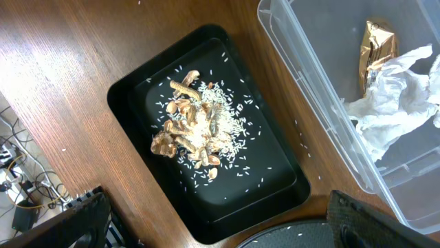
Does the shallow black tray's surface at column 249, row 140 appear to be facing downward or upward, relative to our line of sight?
downward
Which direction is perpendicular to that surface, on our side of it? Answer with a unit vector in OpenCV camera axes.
(-0.09, 0.19, -0.98)
